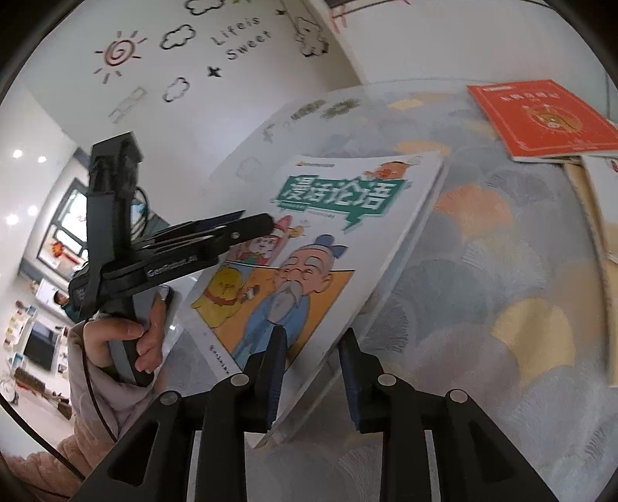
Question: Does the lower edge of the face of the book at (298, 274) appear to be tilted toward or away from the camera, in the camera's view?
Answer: toward

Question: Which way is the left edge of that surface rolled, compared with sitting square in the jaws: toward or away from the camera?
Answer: away

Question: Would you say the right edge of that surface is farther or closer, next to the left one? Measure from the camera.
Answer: closer

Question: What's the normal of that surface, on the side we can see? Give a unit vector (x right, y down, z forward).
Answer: x=-0.50, y=-0.56, z=-0.66

